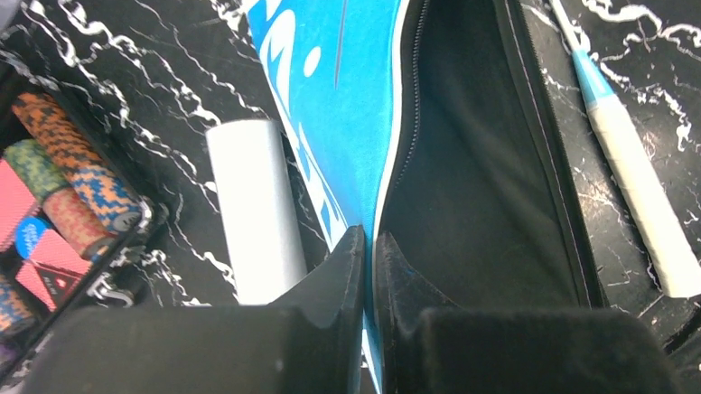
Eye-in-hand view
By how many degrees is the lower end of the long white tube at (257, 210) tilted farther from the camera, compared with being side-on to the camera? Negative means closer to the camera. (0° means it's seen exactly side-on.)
1

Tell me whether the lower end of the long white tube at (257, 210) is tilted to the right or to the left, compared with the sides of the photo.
Right

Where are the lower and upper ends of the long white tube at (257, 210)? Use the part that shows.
(276, 300) and (239, 120)

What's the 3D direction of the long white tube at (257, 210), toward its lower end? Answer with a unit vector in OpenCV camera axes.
(0.19, 0.98, 0.03)

